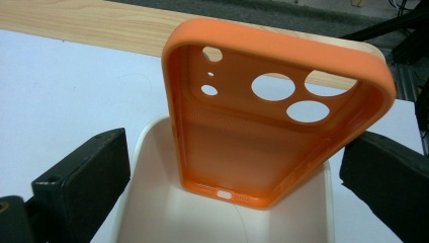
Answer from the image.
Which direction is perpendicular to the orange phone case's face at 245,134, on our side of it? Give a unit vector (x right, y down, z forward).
x=-0.22, y=0.78, z=-0.59

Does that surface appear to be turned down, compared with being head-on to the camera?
yes

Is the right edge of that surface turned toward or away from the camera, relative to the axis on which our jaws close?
toward the camera

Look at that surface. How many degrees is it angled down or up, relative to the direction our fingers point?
down by 35 degrees

